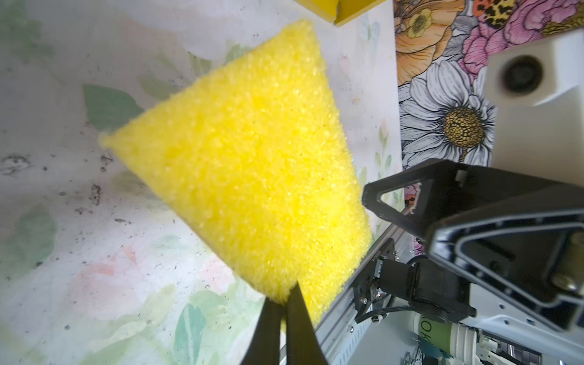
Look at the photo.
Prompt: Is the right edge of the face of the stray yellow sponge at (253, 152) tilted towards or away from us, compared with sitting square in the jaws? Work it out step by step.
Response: Normal (right, down, forward): x=0.67, y=0.15, z=-0.73
Line between the fingertips: x=1.00, y=0.00, z=0.05
Result: away

